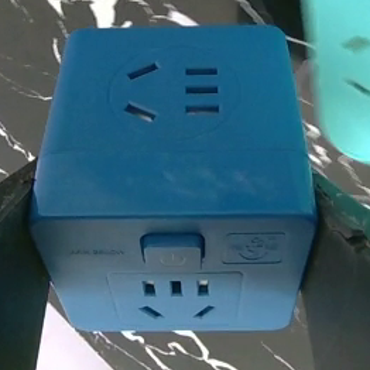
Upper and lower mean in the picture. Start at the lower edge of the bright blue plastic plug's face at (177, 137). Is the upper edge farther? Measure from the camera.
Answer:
Yes.
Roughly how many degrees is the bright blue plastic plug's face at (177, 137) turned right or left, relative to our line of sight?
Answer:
5 deg left.
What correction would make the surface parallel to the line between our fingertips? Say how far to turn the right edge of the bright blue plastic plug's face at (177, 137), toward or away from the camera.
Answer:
Turn it 4 deg away from the camera.
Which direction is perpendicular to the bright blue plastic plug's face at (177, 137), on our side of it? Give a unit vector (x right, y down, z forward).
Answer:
[-0.06, -0.51, -0.86]
